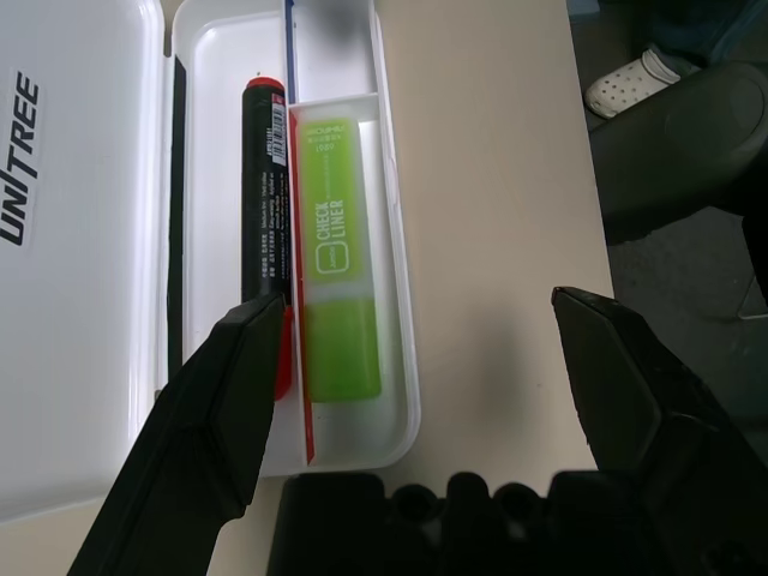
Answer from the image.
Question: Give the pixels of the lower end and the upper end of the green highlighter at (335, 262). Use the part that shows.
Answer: (345, 400) and (325, 120)

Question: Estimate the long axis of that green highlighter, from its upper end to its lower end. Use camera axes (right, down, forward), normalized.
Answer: (0.09, 0.97, -0.22)

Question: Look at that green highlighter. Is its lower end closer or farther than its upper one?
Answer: closer

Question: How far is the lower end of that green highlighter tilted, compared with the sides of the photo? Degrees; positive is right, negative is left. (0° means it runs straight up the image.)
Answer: 4

